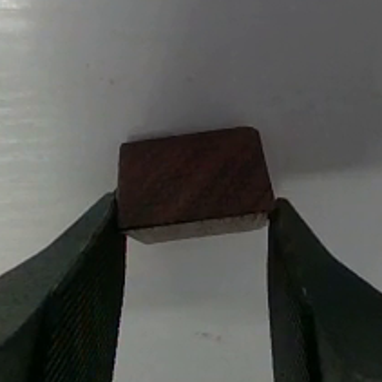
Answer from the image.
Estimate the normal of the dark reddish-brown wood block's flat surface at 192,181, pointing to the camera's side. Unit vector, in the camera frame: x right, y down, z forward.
(-0.09, -0.75, -0.65)
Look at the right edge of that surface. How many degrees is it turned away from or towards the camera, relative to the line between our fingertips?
4 degrees towards.
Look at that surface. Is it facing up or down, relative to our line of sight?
Up.
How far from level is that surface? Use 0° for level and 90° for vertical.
86 degrees.
